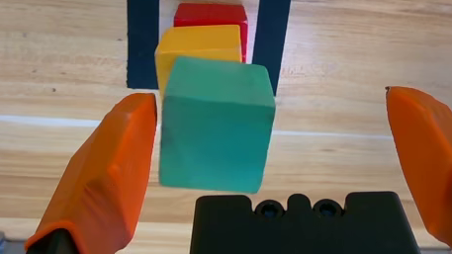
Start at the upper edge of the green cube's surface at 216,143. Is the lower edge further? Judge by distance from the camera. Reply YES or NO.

YES

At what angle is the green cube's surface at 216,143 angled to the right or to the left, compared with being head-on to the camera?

1 deg to the left

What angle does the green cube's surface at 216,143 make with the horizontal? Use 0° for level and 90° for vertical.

3 deg

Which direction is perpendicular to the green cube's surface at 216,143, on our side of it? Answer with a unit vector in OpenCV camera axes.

x=0.01, y=0.46, z=-0.89

